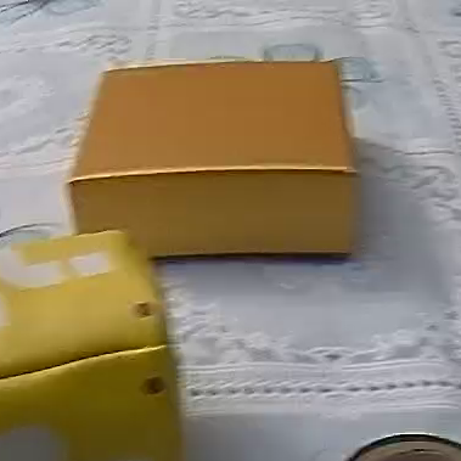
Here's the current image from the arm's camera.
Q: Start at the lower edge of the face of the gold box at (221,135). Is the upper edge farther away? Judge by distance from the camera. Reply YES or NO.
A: YES
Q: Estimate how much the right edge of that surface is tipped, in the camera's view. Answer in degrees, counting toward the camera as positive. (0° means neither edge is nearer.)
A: 4
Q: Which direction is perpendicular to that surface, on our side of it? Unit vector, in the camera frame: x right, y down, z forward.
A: [-0.03, -0.80, -0.60]
